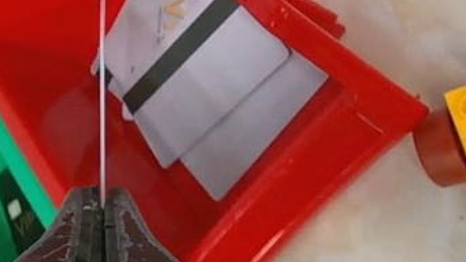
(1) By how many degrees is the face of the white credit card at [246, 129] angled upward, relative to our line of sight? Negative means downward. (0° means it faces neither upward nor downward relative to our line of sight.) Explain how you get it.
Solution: Normal (right, down, forward): (-0.48, -0.03, -0.88)
Result: 2
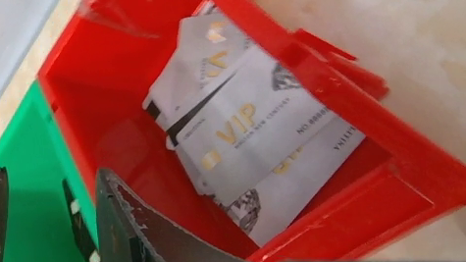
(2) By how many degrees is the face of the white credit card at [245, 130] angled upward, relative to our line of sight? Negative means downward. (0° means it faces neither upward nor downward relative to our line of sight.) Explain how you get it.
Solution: Normal (right, down, forward): (-0.52, -0.08, -0.85)
Result: 5
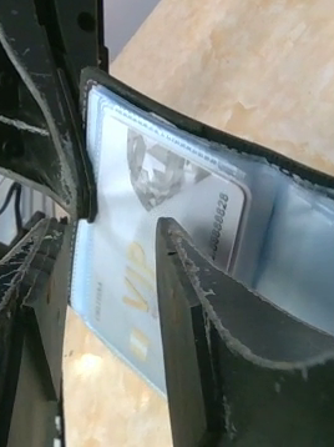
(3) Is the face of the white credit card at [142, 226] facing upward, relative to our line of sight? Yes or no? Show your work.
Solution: Normal (right, down, forward): (-0.67, 0.30, -0.68)
Result: No.
